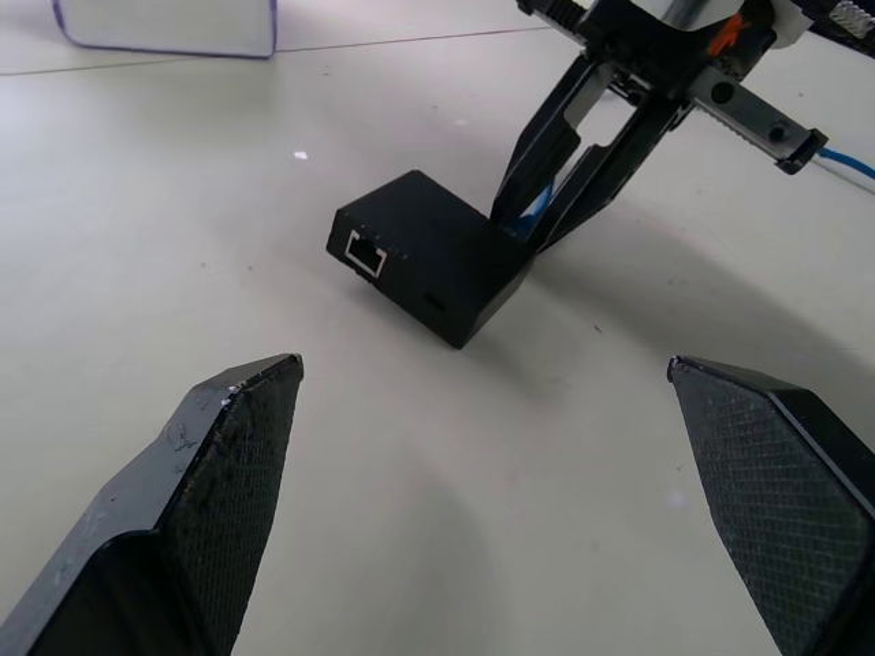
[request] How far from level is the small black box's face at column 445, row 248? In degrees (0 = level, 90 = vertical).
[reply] 8°
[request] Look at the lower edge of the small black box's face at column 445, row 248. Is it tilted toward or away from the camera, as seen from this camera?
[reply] toward
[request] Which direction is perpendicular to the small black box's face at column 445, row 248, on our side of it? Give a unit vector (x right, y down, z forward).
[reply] x=0.32, y=-0.62, z=-0.72
